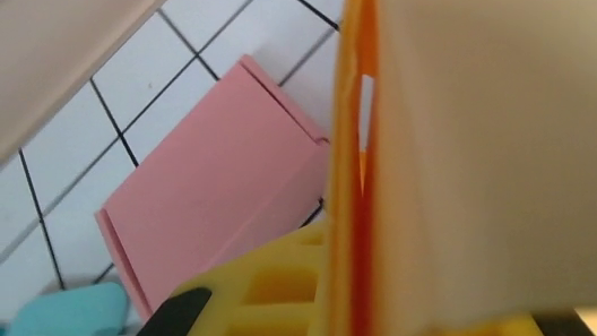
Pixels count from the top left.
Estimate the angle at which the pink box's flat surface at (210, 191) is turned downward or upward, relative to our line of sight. 17 degrees up.
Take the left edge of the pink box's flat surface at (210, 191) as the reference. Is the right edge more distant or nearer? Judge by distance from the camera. Nearer.
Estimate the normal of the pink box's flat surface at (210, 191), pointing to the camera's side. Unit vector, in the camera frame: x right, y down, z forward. x=-0.48, y=-0.26, z=-0.84
